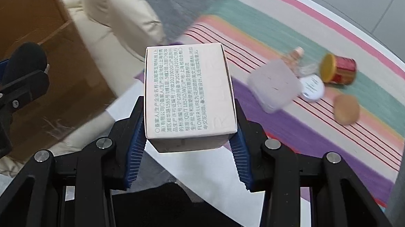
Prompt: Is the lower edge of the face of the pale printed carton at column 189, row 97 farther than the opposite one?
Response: nope

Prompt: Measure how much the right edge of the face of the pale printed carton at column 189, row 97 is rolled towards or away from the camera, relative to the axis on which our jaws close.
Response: 0 degrees

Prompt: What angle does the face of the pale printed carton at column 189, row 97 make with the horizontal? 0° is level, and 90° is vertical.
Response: 5 degrees

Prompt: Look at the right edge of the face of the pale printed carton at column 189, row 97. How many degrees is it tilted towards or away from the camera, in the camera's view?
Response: 1 degree away

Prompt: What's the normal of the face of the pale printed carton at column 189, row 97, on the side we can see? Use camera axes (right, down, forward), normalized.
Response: x=0.07, y=-0.29, z=-0.95

